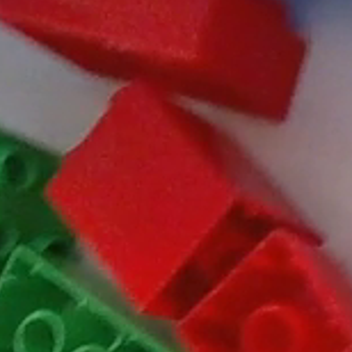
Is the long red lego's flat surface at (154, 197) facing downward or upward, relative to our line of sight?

Upward

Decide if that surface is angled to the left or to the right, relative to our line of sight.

To the left

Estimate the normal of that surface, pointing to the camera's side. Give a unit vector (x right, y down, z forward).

(-0.64, -0.29, -0.71)

